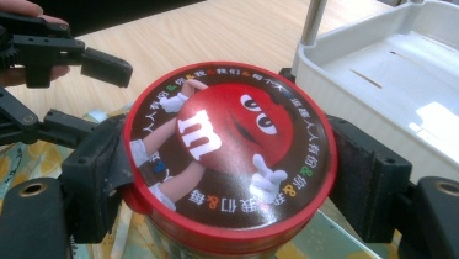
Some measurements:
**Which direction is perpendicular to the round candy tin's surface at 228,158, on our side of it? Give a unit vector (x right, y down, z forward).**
[0.12, -0.57, -0.81]

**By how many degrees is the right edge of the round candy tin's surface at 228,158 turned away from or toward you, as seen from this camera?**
8° away

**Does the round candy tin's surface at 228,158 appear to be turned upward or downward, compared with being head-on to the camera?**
Up

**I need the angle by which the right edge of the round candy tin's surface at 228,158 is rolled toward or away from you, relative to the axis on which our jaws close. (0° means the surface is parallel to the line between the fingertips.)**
1° away

